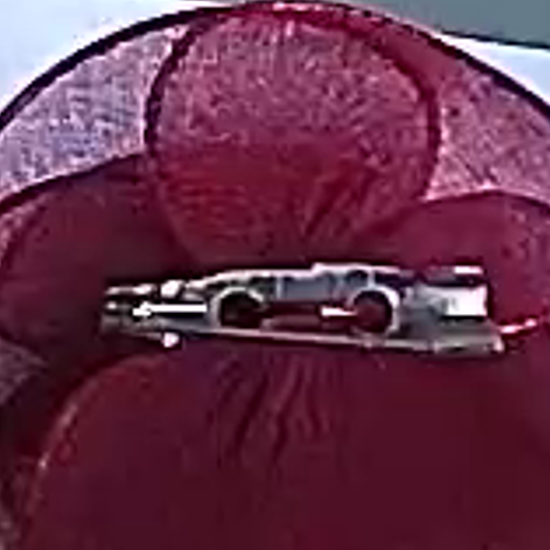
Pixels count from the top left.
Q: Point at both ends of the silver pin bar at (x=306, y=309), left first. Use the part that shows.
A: (x=96, y=305) and (x=517, y=309)
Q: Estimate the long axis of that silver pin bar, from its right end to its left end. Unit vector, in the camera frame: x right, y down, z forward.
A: x=-1.00, y=-0.01, z=0.05
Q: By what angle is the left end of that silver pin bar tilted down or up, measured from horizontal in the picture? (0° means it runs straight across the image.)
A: 1° up
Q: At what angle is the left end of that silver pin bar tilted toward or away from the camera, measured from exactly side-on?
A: 2° away
